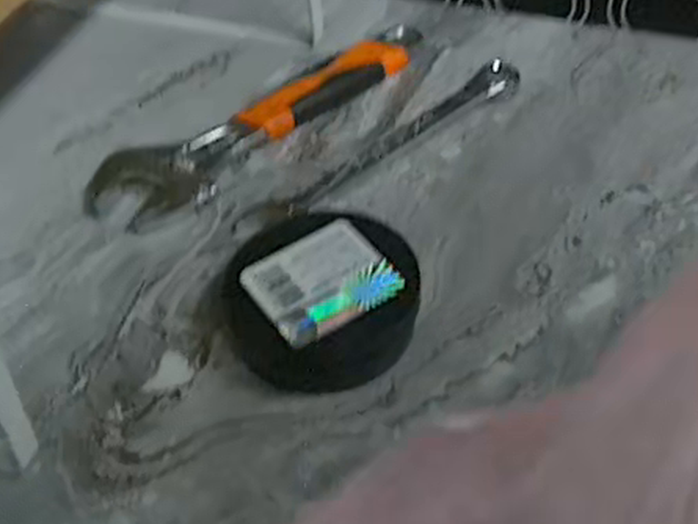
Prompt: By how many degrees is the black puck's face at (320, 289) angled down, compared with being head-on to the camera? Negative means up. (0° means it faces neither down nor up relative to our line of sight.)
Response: -44

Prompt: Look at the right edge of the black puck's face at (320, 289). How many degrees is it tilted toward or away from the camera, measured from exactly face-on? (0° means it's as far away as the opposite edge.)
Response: Toward by 8 deg

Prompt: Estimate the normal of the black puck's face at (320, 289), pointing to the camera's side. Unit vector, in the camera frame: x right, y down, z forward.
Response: (-0.08, -0.71, -0.70)

